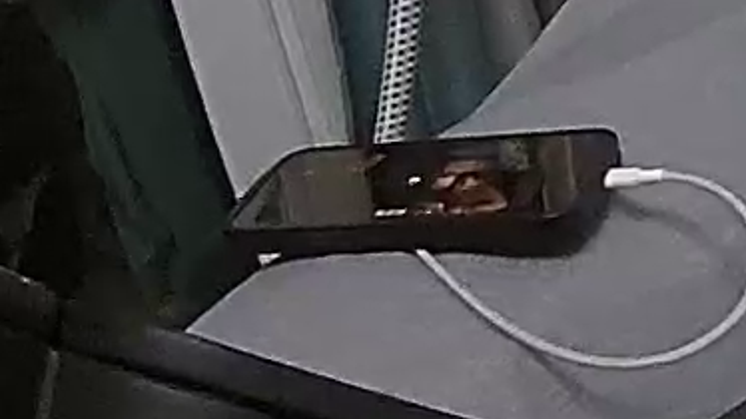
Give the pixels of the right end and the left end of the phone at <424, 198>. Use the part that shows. <623, 190> and <228, 205>
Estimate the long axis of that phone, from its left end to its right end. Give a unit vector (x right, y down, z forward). [0.88, -0.04, -0.46]
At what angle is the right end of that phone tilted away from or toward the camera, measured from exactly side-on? toward by 26°
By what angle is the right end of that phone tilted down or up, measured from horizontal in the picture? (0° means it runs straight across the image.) up by 2°
